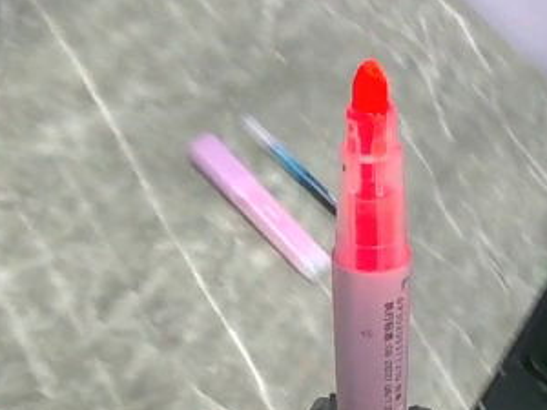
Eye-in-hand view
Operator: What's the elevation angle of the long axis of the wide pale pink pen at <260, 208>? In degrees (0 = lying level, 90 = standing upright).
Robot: 2 deg.
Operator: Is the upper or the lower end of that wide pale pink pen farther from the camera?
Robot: Upper.
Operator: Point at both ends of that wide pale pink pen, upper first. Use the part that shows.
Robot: <194, 140> and <322, 273>
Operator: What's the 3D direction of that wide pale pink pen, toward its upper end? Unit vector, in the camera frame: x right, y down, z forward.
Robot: [-0.68, -0.71, 0.18]
